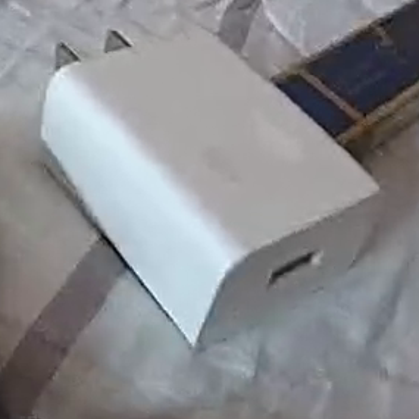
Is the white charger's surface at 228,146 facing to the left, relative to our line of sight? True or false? false
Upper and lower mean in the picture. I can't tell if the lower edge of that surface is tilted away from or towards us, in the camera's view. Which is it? towards
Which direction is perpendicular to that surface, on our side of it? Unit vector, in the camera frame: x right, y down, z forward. (0.26, -0.67, -0.69)
